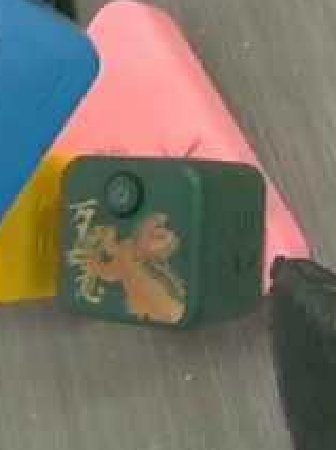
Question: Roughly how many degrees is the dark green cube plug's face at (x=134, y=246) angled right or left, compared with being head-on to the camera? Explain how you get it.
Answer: Normal (right, down, forward): (-0.46, 0.00, -0.89)
Result: left by 30 degrees

